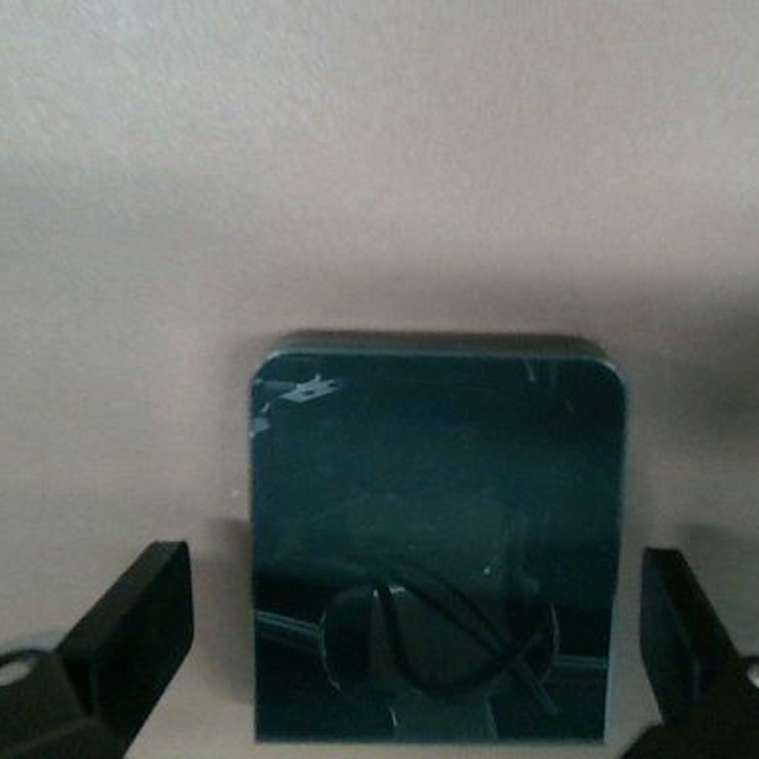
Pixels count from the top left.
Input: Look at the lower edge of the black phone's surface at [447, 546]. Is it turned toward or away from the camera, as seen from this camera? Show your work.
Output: Normal (right, down, forward): (-0.09, 0.23, -0.97)
Result: away
